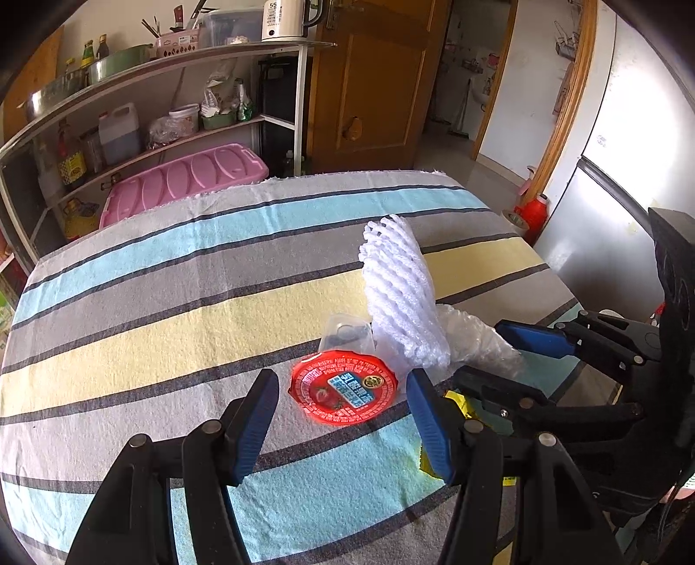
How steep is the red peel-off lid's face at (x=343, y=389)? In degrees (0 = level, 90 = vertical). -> 64°
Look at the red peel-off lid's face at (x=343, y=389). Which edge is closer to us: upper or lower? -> the upper edge
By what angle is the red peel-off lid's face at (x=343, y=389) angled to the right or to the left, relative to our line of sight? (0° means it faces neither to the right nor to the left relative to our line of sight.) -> 2° to the right
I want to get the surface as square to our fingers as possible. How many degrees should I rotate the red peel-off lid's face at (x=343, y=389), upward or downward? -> turn it 11° upward
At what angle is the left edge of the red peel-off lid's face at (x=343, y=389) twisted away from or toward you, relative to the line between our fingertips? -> 1° toward me
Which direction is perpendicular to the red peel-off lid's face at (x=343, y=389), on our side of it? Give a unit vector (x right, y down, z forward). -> (0.04, 0.37, -0.93)
